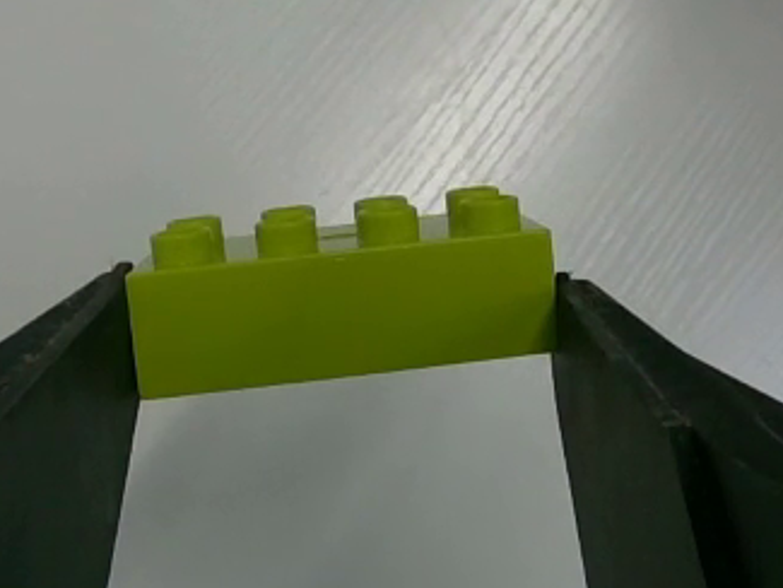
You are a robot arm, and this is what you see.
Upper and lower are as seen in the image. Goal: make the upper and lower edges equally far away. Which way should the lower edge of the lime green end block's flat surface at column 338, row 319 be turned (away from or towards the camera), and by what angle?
turn it 18 degrees towards the camera
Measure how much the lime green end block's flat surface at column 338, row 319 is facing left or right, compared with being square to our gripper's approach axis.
6 degrees right
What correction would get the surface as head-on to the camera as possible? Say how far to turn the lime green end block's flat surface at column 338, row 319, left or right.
turn it 1 degree left
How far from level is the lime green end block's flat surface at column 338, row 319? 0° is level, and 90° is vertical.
17 degrees
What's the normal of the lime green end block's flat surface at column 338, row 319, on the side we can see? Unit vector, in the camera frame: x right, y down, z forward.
[0.08, 0.28, -0.96]
